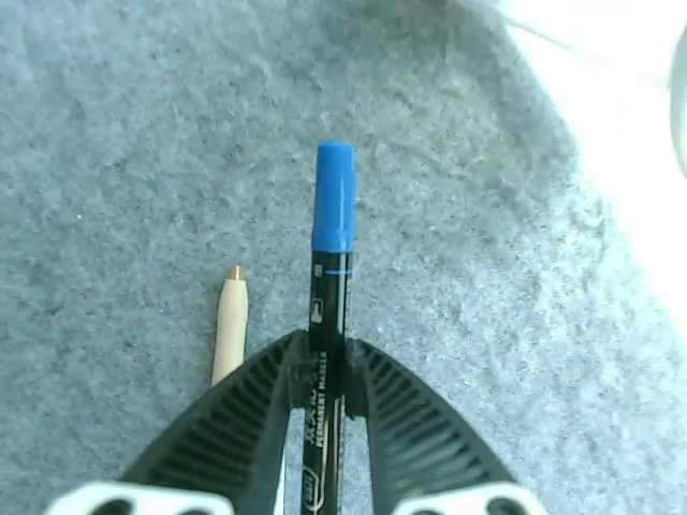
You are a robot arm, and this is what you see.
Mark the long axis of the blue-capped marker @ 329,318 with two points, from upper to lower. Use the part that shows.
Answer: 339,142 and 318,514
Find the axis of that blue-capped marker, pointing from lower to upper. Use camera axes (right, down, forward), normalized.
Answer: x=0.06, y=-1.00, z=-0.08
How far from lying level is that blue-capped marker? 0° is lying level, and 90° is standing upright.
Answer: 7°.
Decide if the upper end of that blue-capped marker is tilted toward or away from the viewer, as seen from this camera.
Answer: Toward the viewer.
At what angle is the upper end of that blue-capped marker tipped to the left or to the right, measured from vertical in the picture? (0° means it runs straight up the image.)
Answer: 3° to the right.
